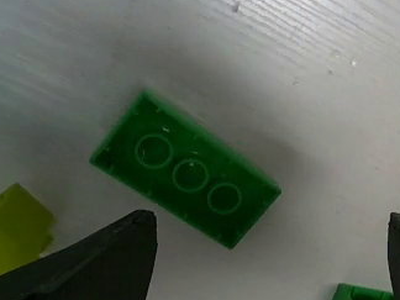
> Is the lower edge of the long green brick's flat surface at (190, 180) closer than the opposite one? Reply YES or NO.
NO
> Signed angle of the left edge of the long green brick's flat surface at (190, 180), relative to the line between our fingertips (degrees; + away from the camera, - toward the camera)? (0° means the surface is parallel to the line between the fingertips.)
-15
